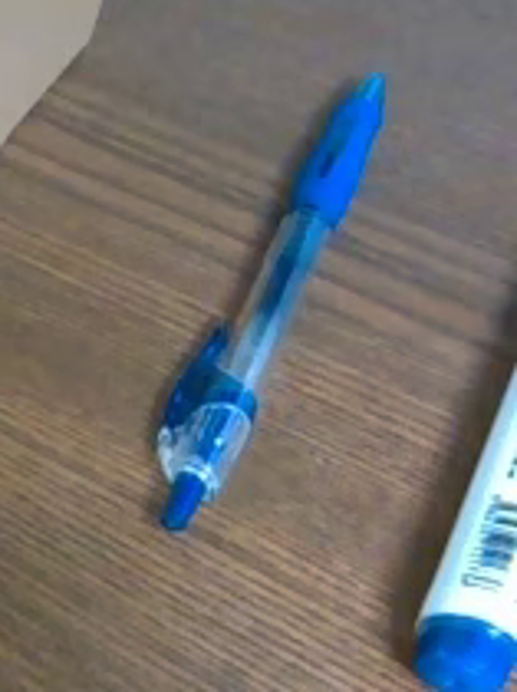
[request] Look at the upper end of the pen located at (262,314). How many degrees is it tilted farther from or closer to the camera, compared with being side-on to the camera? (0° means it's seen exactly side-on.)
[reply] farther from the camera by 47 degrees
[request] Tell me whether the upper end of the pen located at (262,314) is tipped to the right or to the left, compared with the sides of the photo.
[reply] to the right
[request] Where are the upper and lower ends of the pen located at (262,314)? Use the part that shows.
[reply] (383,74) and (157,523)
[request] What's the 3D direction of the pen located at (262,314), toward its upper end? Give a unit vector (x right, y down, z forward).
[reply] [0.28, -0.67, 0.69]
